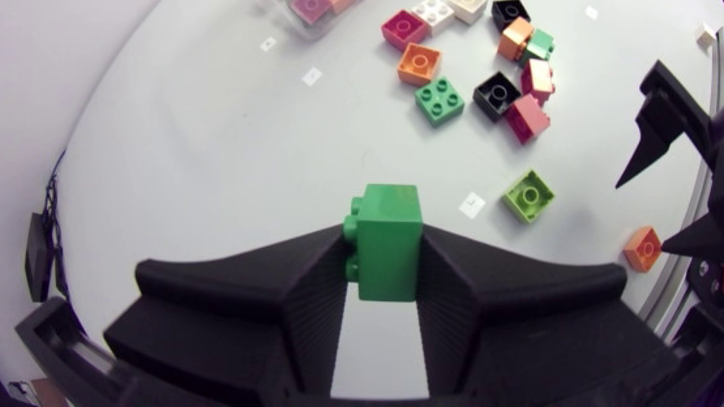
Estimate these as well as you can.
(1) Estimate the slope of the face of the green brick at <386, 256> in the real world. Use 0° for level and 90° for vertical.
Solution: 27°
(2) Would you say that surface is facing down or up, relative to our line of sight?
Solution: Down
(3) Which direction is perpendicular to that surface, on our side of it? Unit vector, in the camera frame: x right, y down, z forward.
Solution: x=-0.10, y=0.35, z=-0.93
